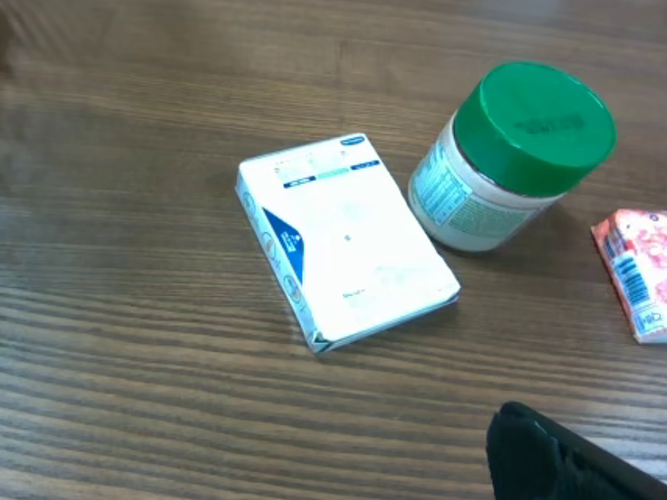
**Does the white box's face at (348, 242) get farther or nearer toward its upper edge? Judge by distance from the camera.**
farther

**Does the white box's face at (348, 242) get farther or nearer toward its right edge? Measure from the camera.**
farther

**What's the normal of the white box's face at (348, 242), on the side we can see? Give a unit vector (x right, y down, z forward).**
x=0.27, y=-0.46, z=-0.85

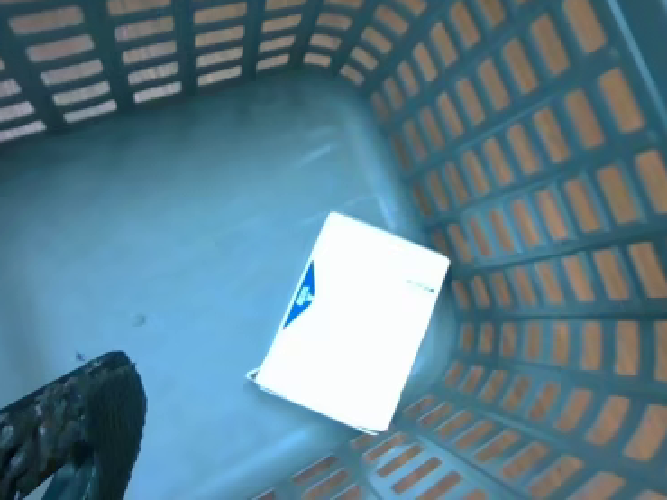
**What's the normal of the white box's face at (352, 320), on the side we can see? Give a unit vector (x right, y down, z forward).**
x=0.01, y=-0.18, z=-0.98

